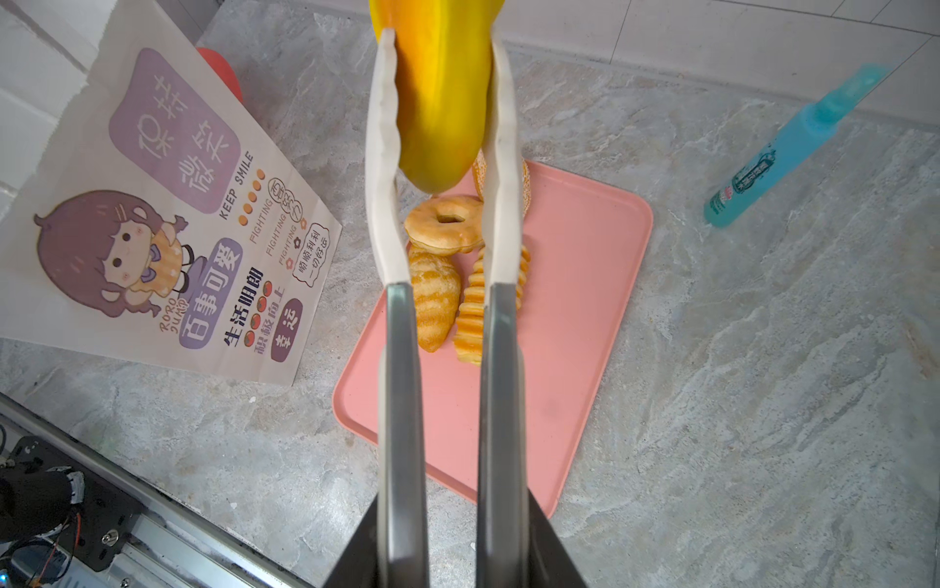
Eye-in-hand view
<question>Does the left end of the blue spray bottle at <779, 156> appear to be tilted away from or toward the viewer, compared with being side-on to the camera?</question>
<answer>away from the viewer</answer>
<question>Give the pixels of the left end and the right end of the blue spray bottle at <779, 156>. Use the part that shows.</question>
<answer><708, 221> and <880, 64></answer>
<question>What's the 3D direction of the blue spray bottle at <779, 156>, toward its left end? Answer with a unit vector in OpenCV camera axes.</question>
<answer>x=0.02, y=0.39, z=0.92</answer>
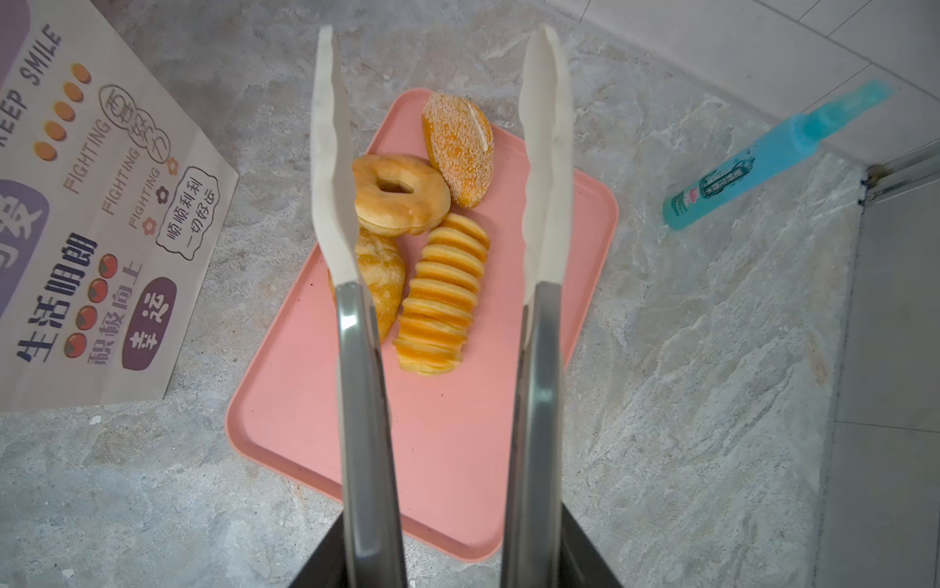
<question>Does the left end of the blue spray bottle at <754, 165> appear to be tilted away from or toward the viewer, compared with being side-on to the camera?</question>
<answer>away from the viewer</answer>
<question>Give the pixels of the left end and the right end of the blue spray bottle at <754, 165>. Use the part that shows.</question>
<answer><665, 221> and <887, 82></answer>
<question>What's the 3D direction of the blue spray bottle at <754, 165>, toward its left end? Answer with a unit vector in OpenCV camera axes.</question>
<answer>x=-0.22, y=0.28, z=0.94</answer>
